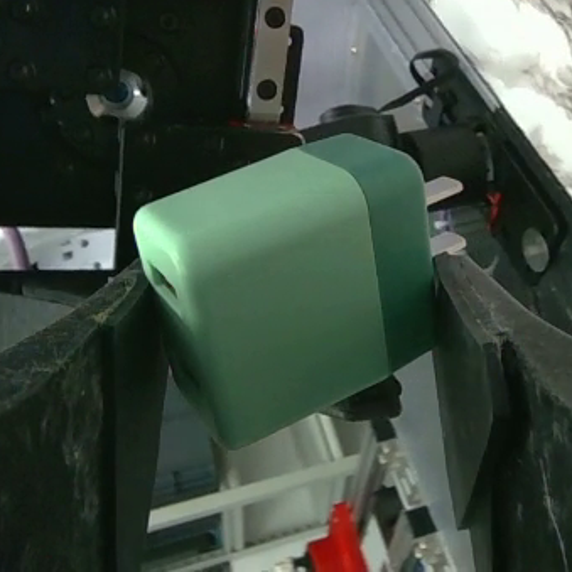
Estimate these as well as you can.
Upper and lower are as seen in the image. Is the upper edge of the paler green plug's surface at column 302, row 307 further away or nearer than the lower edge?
nearer
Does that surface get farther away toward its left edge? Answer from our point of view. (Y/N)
N
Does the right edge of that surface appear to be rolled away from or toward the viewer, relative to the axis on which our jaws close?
away from the viewer
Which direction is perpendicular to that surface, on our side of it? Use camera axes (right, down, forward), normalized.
[0.34, 0.35, -0.87]
